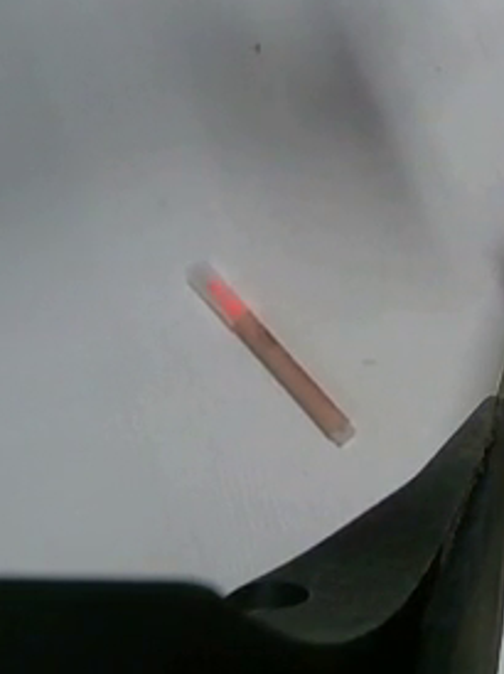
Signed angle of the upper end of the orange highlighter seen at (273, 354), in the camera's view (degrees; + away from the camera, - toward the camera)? 28
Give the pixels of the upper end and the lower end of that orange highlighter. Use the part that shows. (194, 266) and (349, 440)
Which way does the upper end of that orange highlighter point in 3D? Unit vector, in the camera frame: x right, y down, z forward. x=-0.57, y=-0.67, z=0.48
